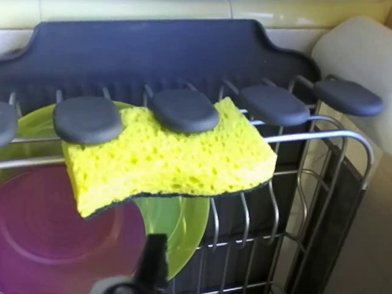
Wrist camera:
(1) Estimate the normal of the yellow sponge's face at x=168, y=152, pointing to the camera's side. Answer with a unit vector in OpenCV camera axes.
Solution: [0.07, -0.79, -0.62]
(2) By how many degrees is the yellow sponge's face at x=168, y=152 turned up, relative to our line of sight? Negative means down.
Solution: 51
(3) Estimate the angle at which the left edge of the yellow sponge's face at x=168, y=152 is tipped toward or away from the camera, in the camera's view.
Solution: 3° toward the camera
